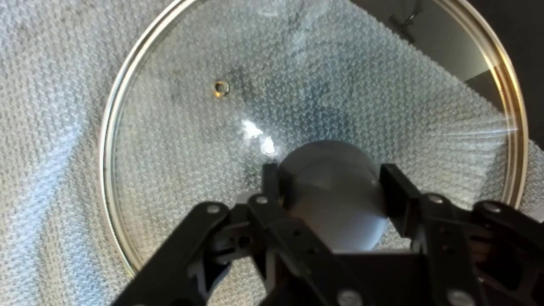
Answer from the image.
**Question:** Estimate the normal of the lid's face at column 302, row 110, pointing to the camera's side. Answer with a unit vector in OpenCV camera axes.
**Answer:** (0.03, 0.18, -0.98)

